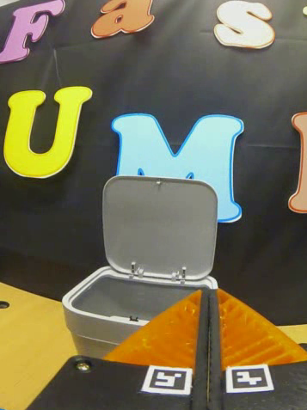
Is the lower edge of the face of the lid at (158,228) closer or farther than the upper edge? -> farther
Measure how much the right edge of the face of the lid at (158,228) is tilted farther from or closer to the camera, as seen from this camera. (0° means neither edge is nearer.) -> closer to the camera by 12 deg
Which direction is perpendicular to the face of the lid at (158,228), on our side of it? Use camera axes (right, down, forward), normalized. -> x=-0.21, y=0.27, z=-0.94
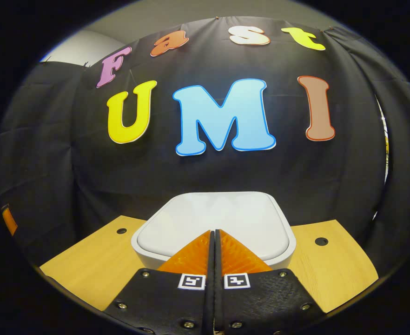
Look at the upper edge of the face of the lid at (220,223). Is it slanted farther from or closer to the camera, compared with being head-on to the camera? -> farther from the camera
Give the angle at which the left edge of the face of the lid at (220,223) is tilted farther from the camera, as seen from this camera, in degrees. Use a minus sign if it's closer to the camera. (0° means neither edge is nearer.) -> 3
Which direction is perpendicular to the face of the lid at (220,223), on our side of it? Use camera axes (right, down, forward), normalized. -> x=-0.06, y=-0.98, z=-0.17
